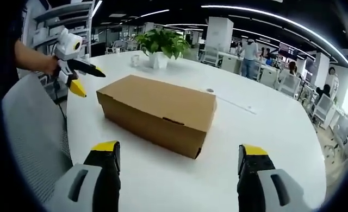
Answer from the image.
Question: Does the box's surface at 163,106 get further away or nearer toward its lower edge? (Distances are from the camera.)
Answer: Nearer

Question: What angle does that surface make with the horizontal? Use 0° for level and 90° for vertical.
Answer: 0 degrees

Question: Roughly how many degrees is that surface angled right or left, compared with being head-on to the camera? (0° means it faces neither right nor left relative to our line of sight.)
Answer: 3 degrees right

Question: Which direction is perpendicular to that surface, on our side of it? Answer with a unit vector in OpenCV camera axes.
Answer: x=0.07, y=-0.83, z=-0.55

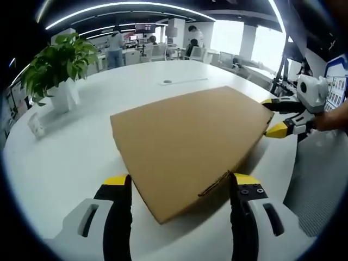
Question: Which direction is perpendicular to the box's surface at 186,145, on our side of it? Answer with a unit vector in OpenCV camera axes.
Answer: x=0.02, y=-0.75, z=-0.67

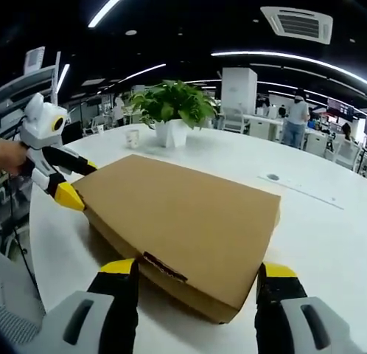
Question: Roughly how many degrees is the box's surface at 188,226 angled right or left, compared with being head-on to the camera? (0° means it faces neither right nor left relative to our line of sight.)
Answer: 3 degrees left

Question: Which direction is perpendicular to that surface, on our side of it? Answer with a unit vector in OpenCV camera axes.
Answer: x=-0.04, y=-0.89, z=-0.45

